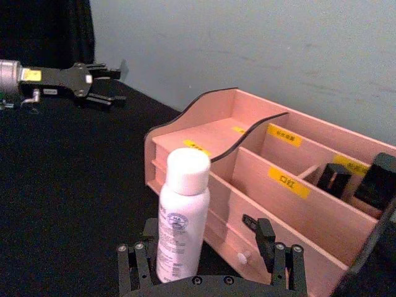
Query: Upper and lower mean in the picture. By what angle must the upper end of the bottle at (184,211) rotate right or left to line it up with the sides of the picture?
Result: turn it left by 7 degrees
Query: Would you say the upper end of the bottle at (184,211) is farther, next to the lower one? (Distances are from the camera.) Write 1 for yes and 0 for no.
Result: 0
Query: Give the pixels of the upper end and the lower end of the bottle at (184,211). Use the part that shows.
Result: (191,148) and (175,284)
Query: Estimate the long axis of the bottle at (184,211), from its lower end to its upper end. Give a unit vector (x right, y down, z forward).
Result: [0.12, -0.91, -0.40]
